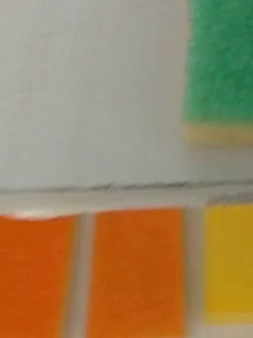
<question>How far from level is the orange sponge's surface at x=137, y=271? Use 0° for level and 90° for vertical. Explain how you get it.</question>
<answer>Normal (right, down, forward): x=-0.14, y=-0.44, z=-0.89
Up: x=-0.13, y=-0.44, z=-0.89
Result: 0°</answer>
